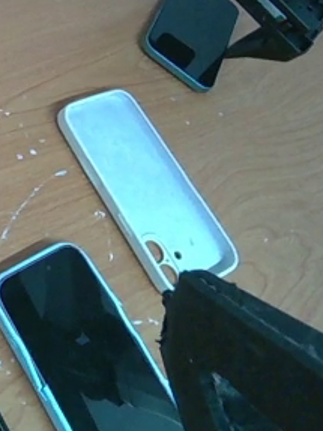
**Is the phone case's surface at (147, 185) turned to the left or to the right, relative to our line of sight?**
To the right

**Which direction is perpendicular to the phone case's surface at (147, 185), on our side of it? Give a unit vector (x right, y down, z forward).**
x=0.62, y=-0.36, z=-0.69

